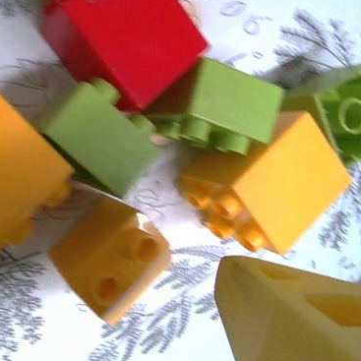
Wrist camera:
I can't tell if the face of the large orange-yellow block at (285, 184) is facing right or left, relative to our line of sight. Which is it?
Right.
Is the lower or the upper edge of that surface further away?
Lower.
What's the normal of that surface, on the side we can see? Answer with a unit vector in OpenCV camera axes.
x=0.51, y=0.13, z=-0.85
